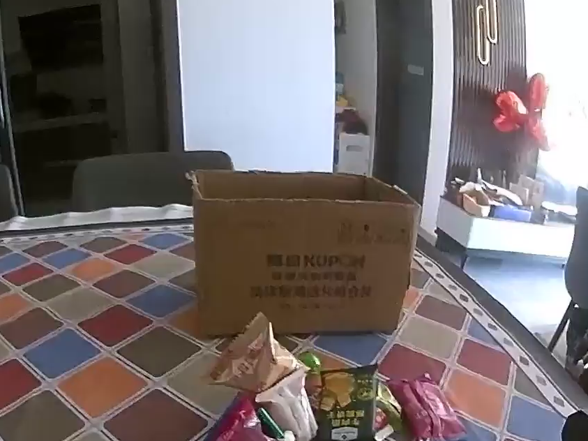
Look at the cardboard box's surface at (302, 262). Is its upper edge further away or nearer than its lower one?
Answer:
Nearer
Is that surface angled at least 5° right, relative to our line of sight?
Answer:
Yes
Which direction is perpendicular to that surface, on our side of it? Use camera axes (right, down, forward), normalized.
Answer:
(0.21, 0.33, -0.92)
